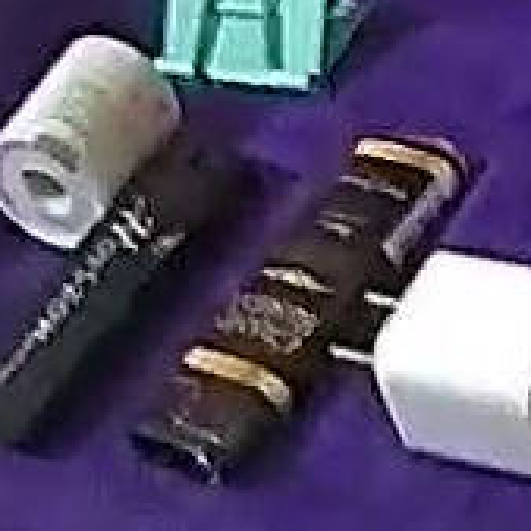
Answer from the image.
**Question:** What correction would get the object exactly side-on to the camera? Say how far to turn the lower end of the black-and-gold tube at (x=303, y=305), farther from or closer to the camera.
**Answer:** turn it 28 degrees farther from the camera

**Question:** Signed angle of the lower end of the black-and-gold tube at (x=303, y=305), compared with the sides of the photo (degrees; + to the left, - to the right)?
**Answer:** 39

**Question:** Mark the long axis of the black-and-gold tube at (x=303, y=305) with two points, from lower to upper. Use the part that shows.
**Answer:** (x=171, y=476) and (x=441, y=138)

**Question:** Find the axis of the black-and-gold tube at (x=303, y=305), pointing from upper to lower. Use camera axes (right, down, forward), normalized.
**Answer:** (-0.57, 0.67, -0.47)

